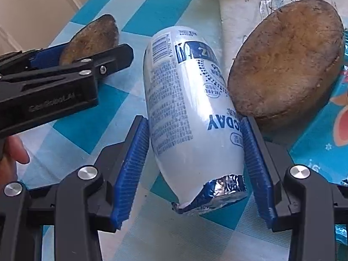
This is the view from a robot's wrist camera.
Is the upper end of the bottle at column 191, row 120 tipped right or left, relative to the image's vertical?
Left
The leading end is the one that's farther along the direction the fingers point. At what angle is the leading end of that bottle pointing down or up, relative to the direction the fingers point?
Up by 37°
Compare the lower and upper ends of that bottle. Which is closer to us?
The lower end
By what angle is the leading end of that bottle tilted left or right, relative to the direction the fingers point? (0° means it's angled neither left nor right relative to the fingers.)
Left by 15°
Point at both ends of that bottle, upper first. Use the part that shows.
column 171, row 27 and column 213, row 212
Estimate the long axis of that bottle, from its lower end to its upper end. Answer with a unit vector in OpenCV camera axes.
(-0.17, -0.91, 0.39)
